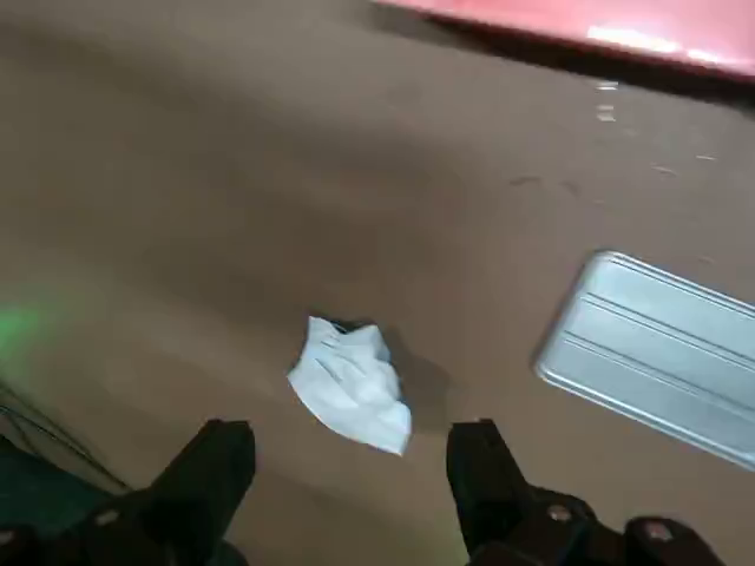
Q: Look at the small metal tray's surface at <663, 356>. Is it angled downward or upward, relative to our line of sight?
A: Down.
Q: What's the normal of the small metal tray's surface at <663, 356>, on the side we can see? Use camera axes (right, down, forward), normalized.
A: (-0.31, 0.32, -0.90)
